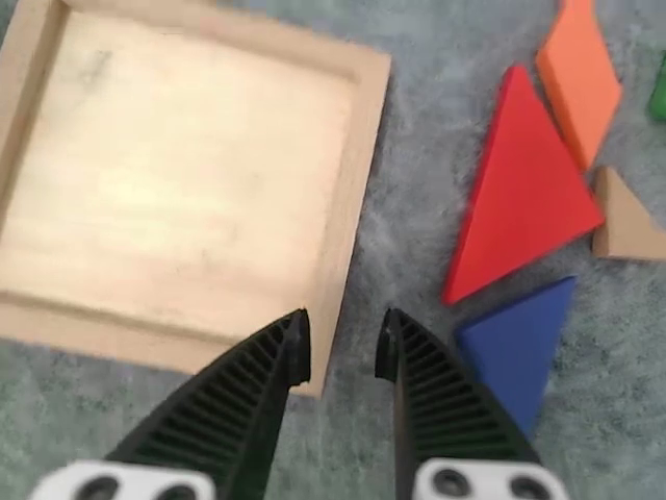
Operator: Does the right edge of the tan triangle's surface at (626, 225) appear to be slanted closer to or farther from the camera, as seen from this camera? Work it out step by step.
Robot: Normal (right, down, forward): x=0.13, y=-0.12, z=-0.98
Result: Farther from the camera.
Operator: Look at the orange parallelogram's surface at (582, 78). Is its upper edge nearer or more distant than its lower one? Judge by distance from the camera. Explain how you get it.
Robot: Normal (right, down, forward): x=0.22, y=-0.11, z=-0.97
Result: More distant.
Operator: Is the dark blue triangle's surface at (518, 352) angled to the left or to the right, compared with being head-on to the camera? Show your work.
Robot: Normal (right, down, forward): x=0.12, y=-0.12, z=-0.99
Result: To the right.
